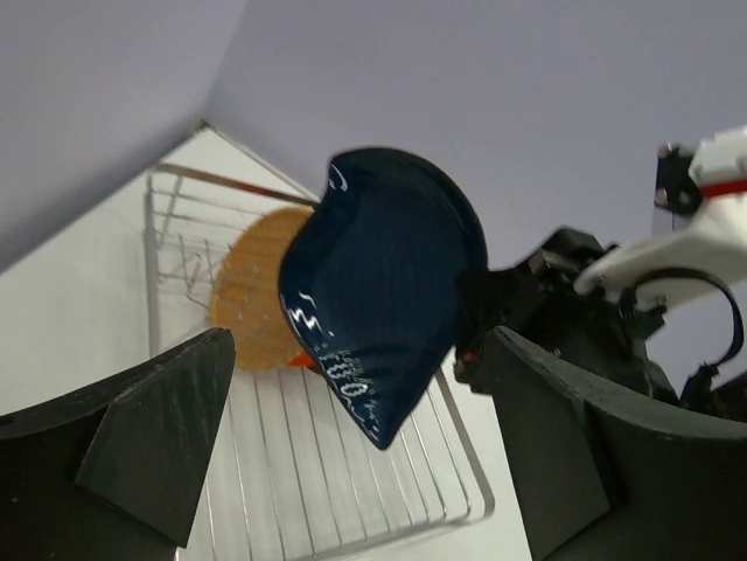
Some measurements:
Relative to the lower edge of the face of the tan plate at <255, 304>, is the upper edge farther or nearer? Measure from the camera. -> farther
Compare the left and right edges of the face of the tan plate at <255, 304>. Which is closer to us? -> right
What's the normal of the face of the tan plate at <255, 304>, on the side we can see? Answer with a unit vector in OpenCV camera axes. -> (-0.49, -0.37, -0.79)
